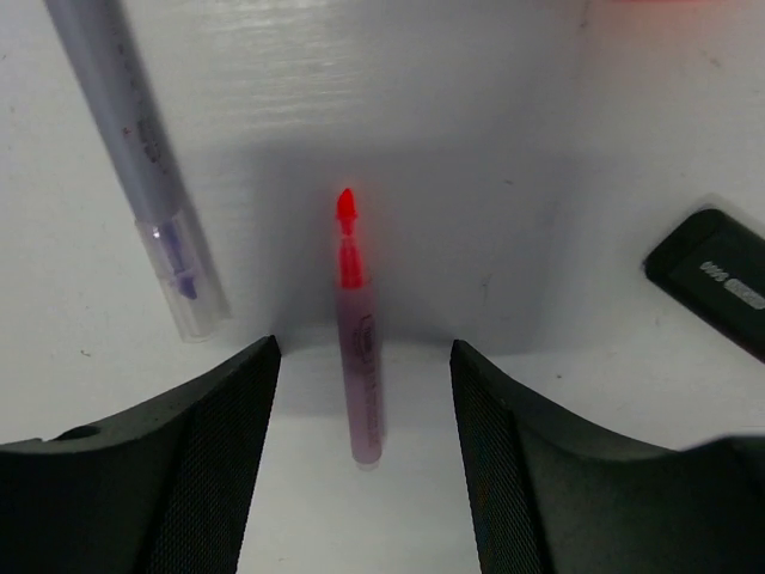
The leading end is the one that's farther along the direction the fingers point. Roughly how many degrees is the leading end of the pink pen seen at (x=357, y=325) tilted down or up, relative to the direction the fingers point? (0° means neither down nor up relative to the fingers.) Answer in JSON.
{"direction": "up", "degrees": 74}

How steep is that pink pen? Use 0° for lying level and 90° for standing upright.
0°

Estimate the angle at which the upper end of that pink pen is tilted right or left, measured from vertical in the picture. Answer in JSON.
{"direction": "left", "degrees": 5}

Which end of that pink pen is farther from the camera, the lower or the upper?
lower

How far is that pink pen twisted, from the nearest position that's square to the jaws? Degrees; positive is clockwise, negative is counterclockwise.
-3

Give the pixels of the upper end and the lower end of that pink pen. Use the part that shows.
(x=345, y=189) and (x=369, y=466)

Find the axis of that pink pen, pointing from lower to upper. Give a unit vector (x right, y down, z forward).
(-0.04, -0.83, -0.56)

